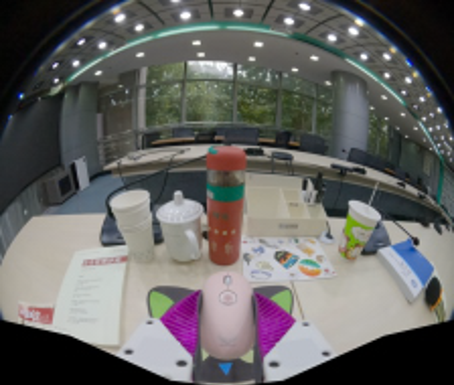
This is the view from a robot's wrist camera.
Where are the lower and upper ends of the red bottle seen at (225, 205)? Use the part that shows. (224, 264) and (227, 146)
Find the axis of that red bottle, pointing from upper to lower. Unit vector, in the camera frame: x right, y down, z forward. x=-0.03, y=0.95, z=0.30
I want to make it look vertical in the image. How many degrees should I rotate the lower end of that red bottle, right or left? Turn it right by 2°
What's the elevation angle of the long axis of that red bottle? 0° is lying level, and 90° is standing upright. 86°
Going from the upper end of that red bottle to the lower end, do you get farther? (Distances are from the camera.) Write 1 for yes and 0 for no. 1
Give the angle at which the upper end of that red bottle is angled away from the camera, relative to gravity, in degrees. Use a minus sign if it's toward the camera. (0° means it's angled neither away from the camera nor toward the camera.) 4
